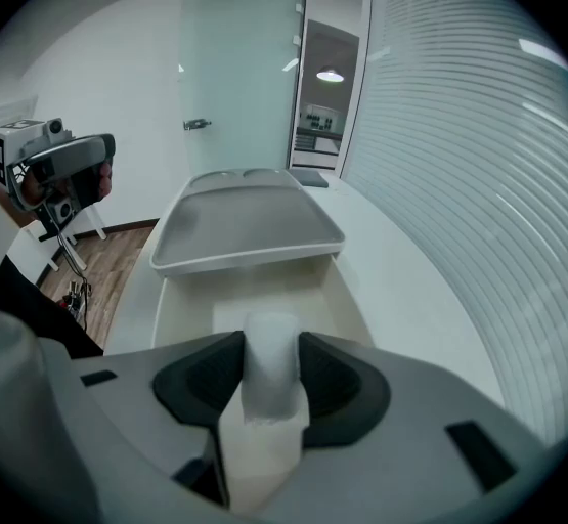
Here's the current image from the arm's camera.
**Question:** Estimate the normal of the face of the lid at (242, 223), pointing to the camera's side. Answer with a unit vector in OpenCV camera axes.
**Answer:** x=0.11, y=-0.64, z=-0.76

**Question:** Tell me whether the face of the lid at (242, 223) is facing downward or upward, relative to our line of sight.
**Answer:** Upward

